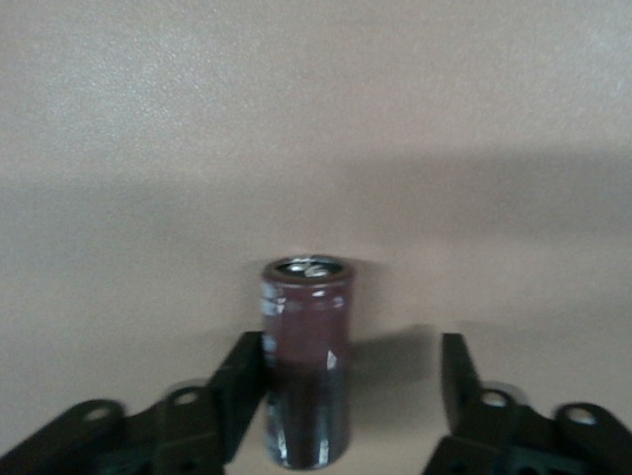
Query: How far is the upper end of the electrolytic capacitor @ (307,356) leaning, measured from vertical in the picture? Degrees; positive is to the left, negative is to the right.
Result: 2
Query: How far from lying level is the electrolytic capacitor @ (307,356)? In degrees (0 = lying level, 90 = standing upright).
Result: 0°
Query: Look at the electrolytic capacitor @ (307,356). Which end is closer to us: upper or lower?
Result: upper
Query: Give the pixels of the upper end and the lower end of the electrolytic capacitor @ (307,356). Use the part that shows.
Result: (304,256) and (310,470)
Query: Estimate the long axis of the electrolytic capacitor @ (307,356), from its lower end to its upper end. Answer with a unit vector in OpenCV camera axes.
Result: x=-0.03, y=-0.98, z=-0.22
